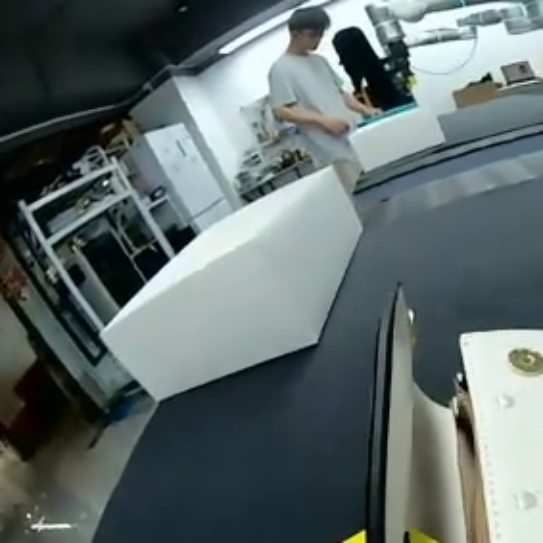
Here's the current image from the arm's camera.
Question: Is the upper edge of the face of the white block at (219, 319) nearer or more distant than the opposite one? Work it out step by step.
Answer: Normal (right, down, forward): x=-0.32, y=0.40, z=-0.86
Result: Nearer.

